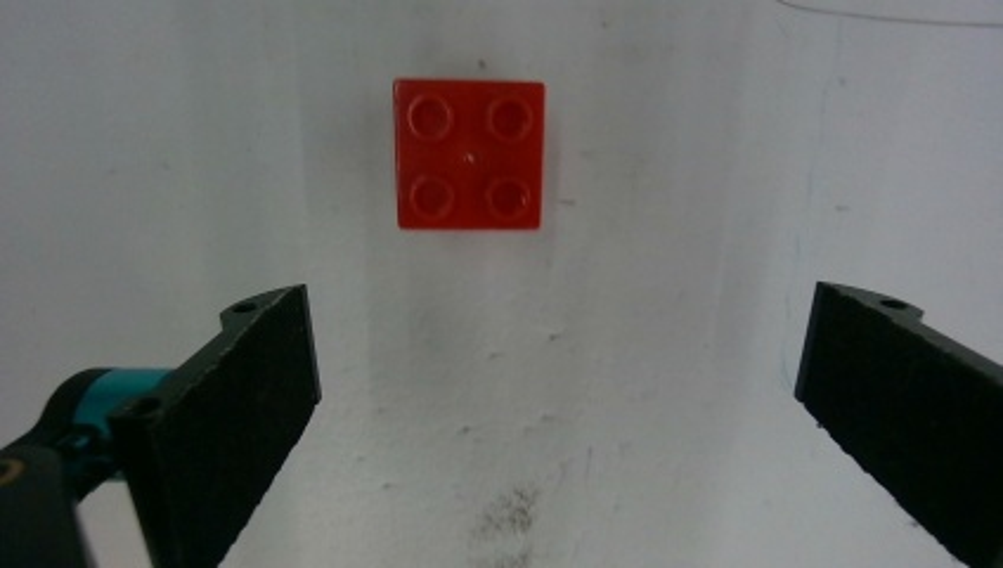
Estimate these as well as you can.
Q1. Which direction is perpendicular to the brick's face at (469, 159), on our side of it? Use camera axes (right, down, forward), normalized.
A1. [0.11, 0.25, -0.96]

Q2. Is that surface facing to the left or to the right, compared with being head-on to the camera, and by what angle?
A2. 3 degrees to the right

